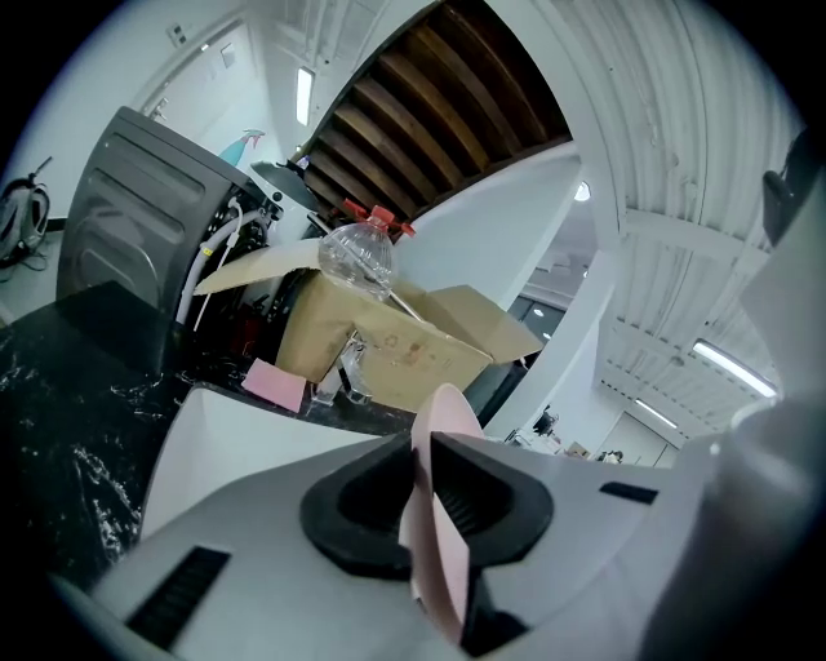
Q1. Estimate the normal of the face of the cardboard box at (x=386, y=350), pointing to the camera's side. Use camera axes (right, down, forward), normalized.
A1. (0.32, 0.47, -0.83)

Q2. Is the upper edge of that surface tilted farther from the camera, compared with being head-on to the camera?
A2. no

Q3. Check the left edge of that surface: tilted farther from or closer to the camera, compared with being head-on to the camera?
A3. closer to the camera

